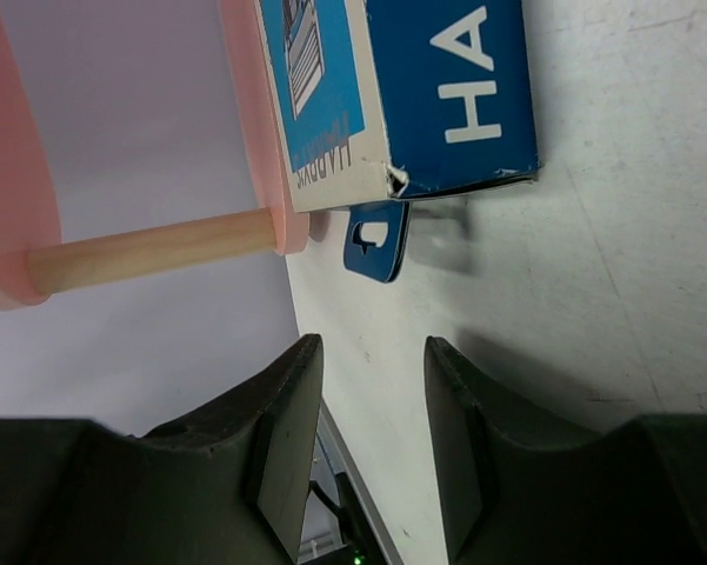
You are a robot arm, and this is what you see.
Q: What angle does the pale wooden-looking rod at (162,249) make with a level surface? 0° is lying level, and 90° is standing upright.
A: 88°
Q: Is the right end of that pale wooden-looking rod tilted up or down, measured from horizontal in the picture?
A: up
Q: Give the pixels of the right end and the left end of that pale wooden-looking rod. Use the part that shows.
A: (273,225) and (30,276)
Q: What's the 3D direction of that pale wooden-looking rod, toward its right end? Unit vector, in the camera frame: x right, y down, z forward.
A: (0.94, -0.24, 0.26)
